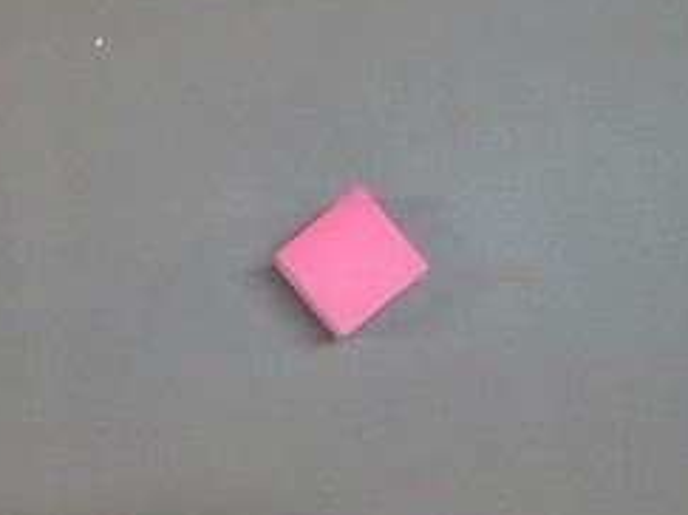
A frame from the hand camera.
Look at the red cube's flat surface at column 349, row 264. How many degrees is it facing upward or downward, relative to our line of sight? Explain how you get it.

Normal (right, down, forward): (0.08, -0.11, -0.99)
Result: up by 6 degrees

